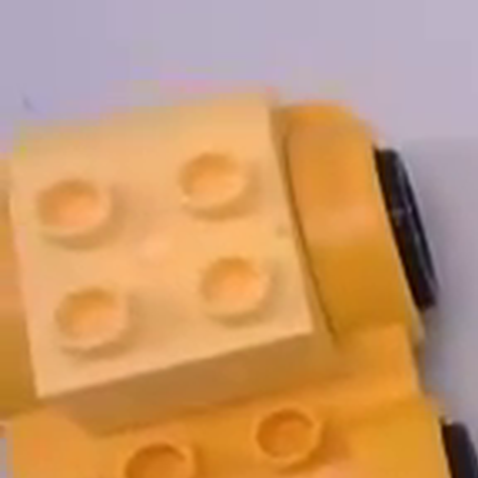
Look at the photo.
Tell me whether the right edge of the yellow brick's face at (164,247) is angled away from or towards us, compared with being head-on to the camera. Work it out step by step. Normal (right, down, forward): (-0.20, -0.36, -0.91)
Result: Towards.
